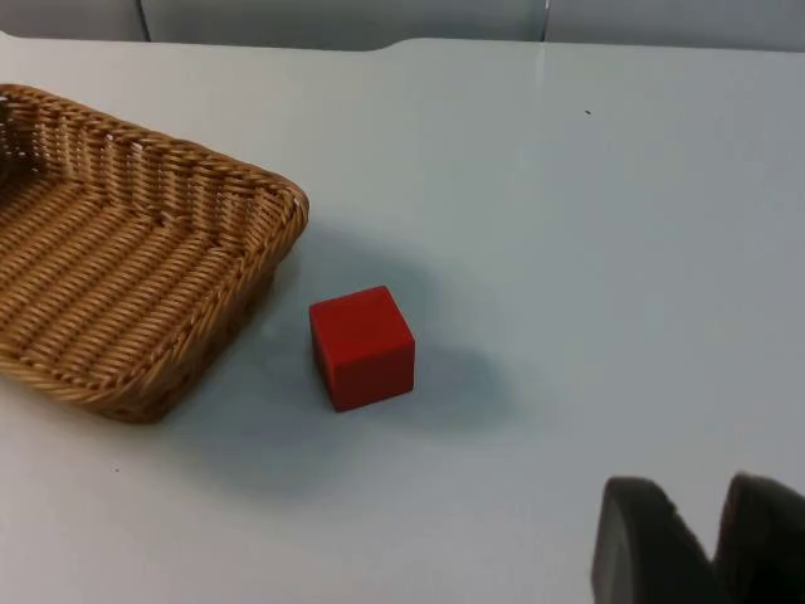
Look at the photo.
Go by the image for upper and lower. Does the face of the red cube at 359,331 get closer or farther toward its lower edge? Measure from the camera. closer
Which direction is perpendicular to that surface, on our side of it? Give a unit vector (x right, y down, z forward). [-0.05, -0.68, -0.73]
